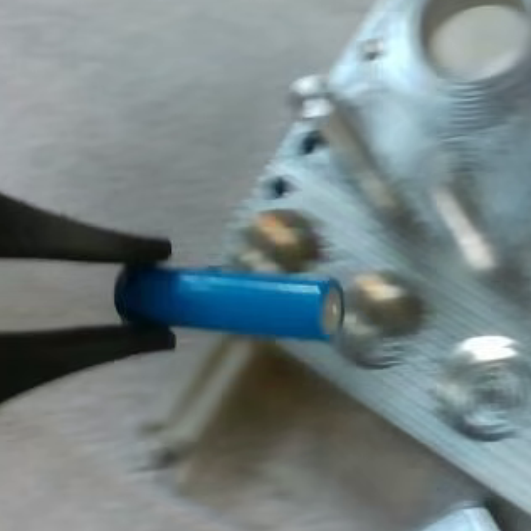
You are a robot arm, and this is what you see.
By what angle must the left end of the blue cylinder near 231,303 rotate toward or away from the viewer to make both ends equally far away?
turn it toward the viewer by 23°

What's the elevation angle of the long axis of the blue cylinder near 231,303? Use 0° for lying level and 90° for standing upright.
5°

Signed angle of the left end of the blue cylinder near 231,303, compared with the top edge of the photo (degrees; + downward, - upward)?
-7

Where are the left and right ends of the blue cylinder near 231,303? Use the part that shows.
115,290 and 342,316

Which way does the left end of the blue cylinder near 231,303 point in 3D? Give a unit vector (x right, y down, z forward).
(-0.93, -0.09, 0.36)

